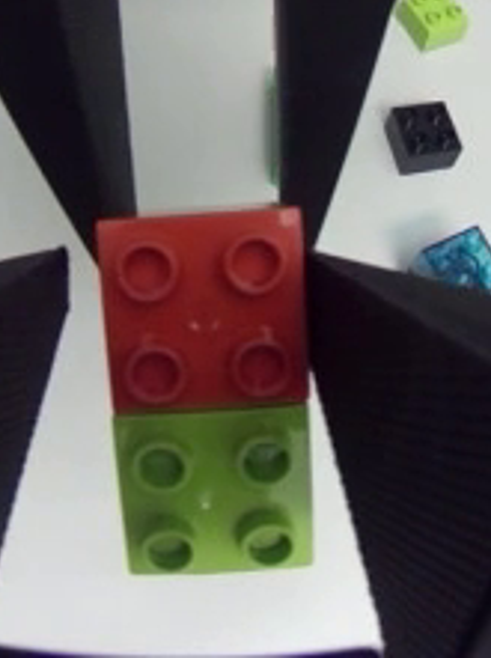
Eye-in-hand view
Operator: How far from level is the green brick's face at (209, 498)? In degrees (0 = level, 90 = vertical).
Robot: 24 degrees
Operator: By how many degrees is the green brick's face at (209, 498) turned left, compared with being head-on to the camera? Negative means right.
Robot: -2
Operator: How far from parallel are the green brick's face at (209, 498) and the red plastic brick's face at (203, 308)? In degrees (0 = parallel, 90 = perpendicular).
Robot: 3 degrees
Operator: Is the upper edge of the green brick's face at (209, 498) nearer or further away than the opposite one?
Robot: nearer
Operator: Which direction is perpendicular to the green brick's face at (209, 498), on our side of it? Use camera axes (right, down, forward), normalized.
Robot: [0.09, 0.12, -0.99]
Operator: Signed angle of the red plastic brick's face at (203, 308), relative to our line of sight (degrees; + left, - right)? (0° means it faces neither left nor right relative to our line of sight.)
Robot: 0
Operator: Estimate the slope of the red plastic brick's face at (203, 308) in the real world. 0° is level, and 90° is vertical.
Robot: 26 degrees
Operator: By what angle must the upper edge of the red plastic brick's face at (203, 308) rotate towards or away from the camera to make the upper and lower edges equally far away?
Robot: turn it away from the camera by 7 degrees
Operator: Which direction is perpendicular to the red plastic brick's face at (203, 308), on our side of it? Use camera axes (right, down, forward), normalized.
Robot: [0.05, 0.15, -0.99]
